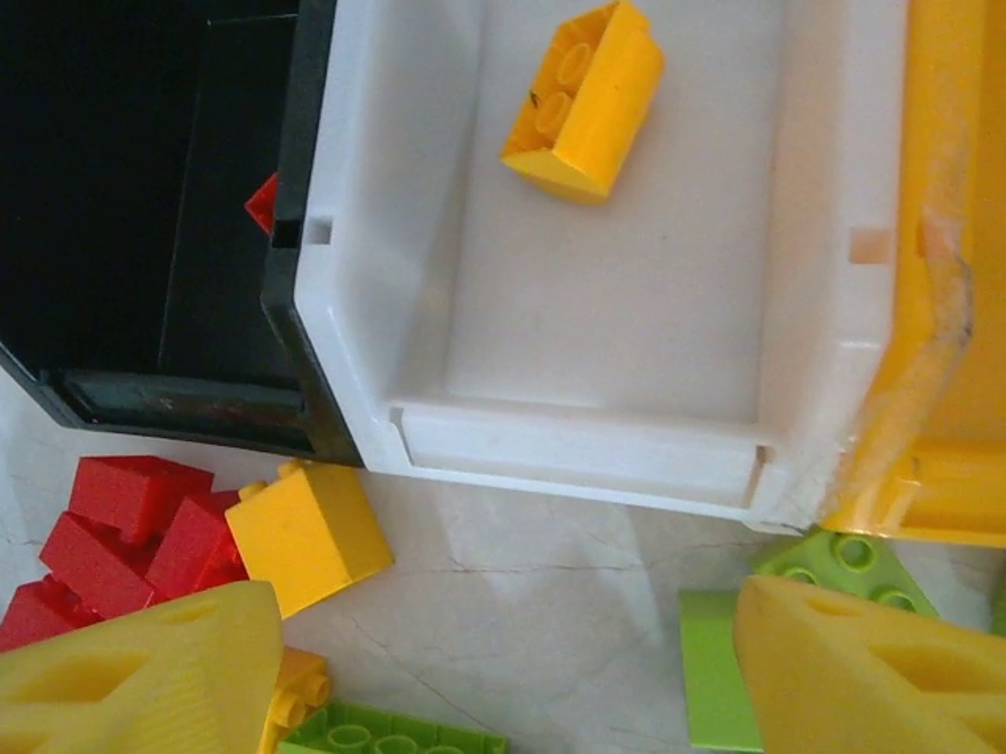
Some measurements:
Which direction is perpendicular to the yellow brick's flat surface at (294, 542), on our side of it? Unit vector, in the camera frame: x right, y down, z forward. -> x=-0.25, y=-0.11, z=-0.96
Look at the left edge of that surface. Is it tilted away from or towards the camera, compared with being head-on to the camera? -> Away.
